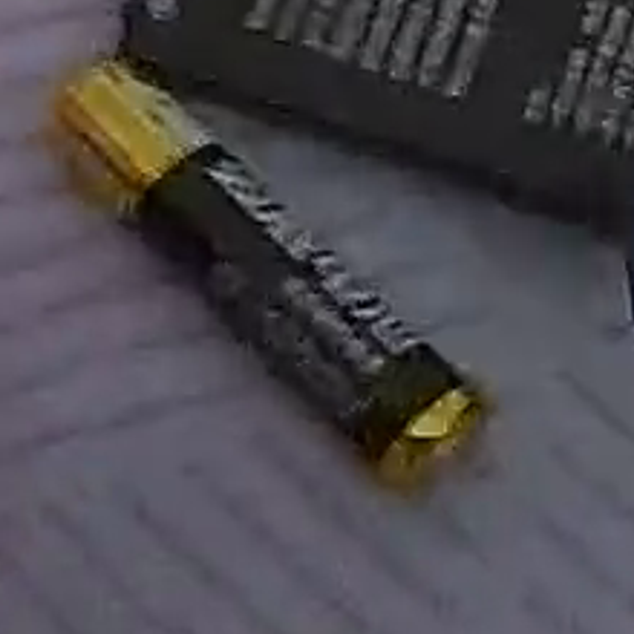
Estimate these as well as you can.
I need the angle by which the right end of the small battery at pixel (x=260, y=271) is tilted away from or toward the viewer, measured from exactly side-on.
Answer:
Toward the viewer by 20 deg
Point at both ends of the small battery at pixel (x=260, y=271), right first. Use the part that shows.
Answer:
(x=455, y=458) and (x=69, y=80)
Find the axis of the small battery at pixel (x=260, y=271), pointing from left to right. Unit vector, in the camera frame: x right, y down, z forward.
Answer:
(0.68, 0.67, -0.31)
